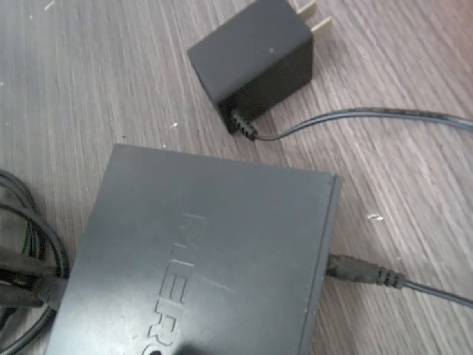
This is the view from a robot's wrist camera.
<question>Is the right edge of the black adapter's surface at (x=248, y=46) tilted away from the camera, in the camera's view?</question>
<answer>No.</answer>
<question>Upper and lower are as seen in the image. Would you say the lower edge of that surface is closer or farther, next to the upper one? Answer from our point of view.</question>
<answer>Closer.</answer>
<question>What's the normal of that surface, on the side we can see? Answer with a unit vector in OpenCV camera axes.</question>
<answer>(-0.25, -0.38, -0.89)</answer>
